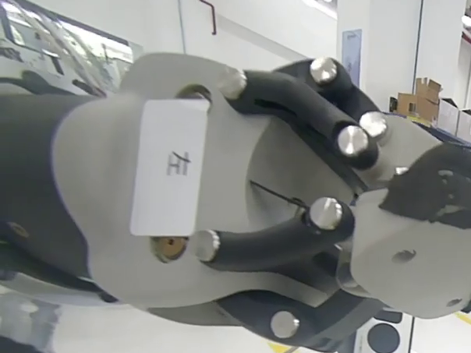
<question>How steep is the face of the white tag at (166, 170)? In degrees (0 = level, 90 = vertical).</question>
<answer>66°</answer>
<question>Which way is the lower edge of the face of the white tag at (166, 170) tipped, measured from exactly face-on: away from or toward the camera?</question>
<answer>toward</answer>
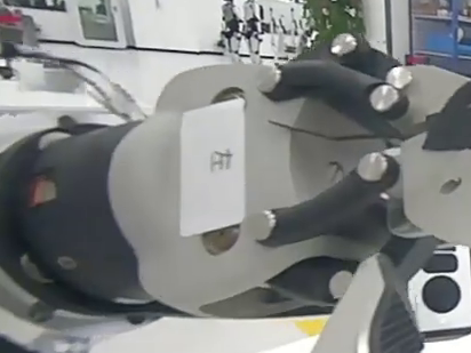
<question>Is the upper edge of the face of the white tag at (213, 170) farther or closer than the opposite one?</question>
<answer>farther</answer>
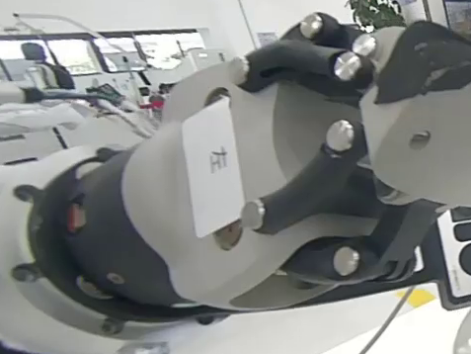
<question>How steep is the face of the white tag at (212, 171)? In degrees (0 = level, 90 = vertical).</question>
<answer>62°</answer>
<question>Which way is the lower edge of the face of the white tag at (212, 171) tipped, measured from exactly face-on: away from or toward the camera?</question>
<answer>toward</answer>
